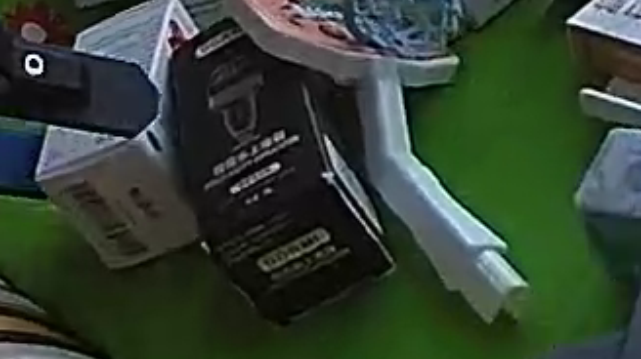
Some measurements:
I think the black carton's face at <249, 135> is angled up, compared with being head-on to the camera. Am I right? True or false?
true
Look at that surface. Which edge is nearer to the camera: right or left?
right
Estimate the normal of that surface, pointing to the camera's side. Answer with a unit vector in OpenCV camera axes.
[-0.46, -0.61, -0.65]
